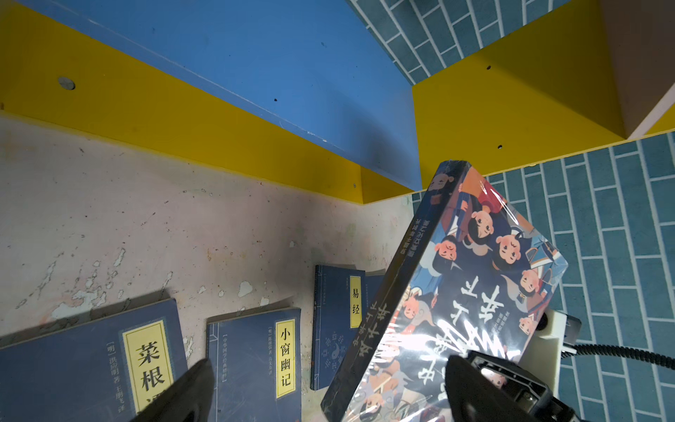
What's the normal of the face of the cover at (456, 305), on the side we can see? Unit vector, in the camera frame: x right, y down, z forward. x=0.35, y=0.00, z=-0.94
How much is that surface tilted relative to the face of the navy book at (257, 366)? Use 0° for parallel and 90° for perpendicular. 31 deg.
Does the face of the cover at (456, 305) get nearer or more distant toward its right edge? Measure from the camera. More distant.
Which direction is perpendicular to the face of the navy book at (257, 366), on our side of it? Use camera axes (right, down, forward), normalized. x=0.74, y=-0.20, z=-0.64
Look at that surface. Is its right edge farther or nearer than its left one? Farther.
